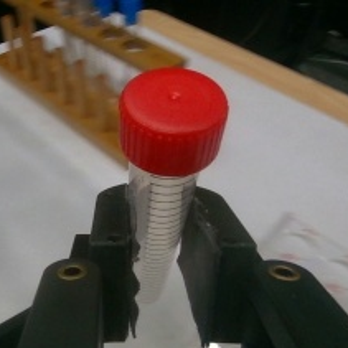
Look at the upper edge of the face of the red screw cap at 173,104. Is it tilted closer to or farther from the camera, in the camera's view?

farther

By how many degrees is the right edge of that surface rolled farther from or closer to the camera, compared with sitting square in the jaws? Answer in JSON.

{"direction": "none", "degrees": 0}

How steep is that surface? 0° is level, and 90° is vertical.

11 degrees

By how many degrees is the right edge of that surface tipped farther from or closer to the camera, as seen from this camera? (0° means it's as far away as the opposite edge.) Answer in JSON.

{"direction": "farther", "degrees": 9}

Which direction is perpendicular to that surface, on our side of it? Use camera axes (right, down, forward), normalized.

[0.12, -0.57, -0.81]

